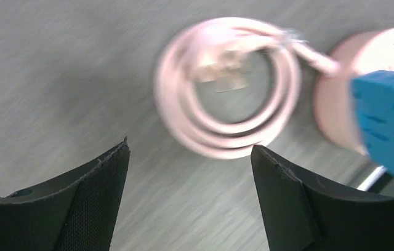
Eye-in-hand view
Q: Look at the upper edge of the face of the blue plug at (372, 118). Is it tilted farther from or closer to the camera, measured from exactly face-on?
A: closer
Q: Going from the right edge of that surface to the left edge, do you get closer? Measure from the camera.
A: nope
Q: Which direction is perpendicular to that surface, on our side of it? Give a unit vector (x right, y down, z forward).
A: [-0.92, 0.39, 0.06]
